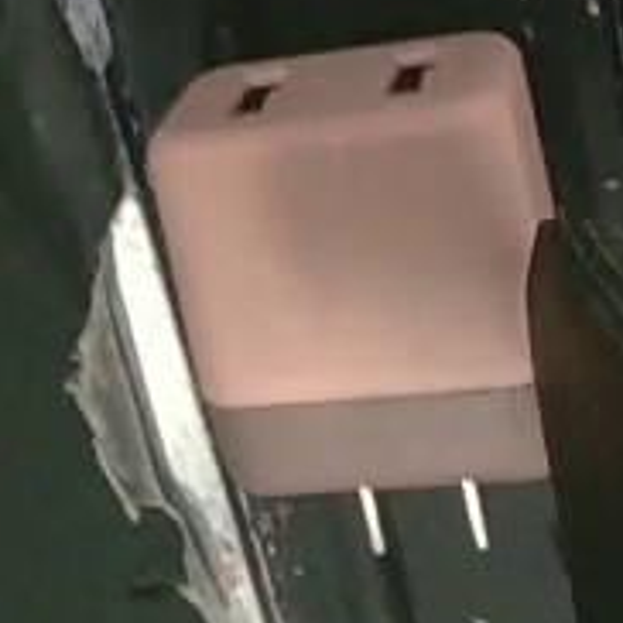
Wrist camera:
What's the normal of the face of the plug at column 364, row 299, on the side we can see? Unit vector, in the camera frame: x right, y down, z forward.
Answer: [-0.22, 0.45, -0.86]
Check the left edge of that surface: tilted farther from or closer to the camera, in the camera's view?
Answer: Farther.
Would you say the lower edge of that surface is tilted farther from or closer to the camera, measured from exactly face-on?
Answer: Farther.
